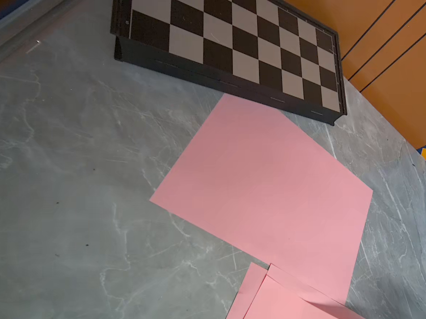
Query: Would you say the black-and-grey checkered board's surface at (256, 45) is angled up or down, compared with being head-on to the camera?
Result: Up
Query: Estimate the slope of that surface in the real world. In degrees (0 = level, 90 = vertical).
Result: 0°
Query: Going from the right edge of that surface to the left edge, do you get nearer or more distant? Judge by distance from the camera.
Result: Nearer
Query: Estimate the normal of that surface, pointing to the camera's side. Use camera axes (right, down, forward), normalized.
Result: [0.22, -0.37, -0.90]
